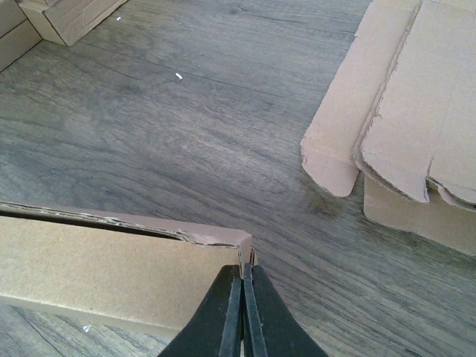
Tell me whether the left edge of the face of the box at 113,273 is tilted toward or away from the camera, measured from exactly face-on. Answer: away from the camera
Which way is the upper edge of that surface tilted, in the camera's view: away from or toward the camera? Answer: away from the camera
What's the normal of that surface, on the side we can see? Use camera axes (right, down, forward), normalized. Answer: x=-0.17, y=-0.47, z=-0.86
